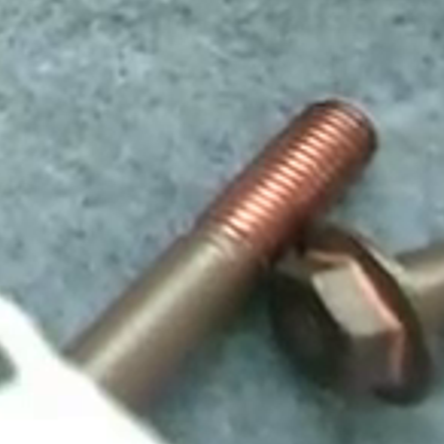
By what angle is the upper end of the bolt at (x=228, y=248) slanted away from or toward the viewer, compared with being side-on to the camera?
27 degrees away
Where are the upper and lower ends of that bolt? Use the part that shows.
(x=355, y=106) and (x=102, y=387)
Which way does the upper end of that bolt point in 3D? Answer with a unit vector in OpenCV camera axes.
[0.59, -0.67, 0.46]
